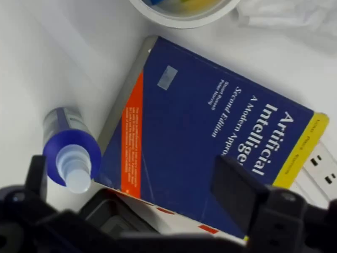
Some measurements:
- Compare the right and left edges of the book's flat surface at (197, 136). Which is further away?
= the right edge
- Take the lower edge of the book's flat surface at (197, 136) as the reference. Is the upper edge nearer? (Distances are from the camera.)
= yes
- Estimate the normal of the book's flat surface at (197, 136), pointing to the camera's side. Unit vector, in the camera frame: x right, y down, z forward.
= (0.36, 0.20, -0.91)
